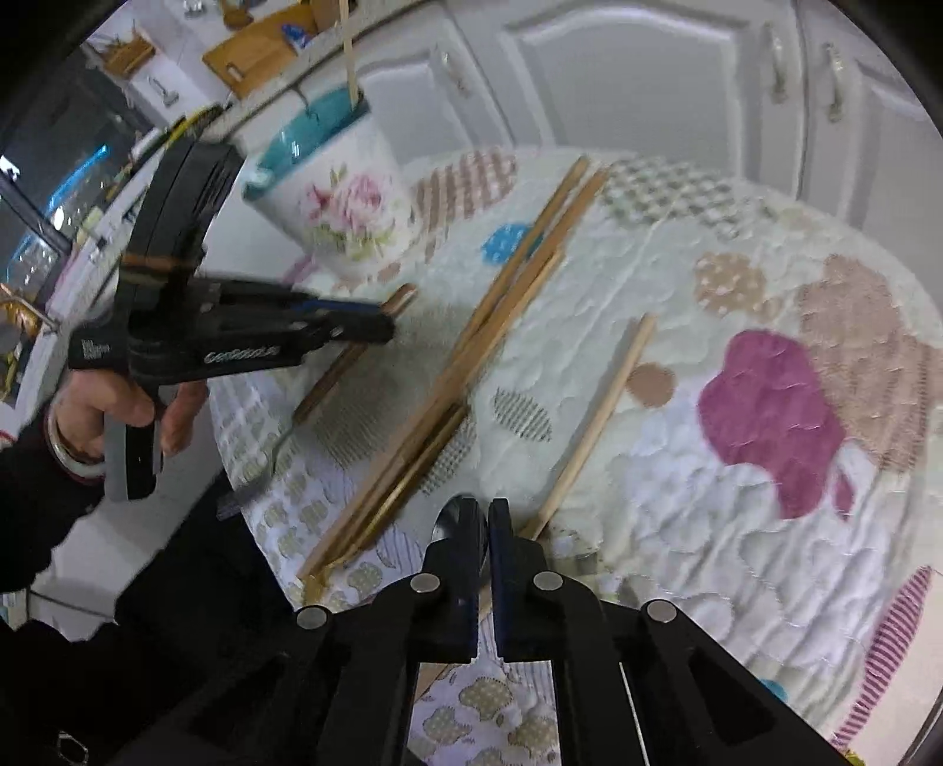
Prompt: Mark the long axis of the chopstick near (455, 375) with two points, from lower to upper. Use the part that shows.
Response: (310, 586) and (612, 174)

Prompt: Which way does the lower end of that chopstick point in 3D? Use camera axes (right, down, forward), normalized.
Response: [-0.56, 0.79, -0.25]

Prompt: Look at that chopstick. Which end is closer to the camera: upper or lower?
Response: lower

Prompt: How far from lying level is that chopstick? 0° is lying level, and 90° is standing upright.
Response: 2°

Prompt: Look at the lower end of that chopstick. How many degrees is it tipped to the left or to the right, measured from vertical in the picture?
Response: left by 36°

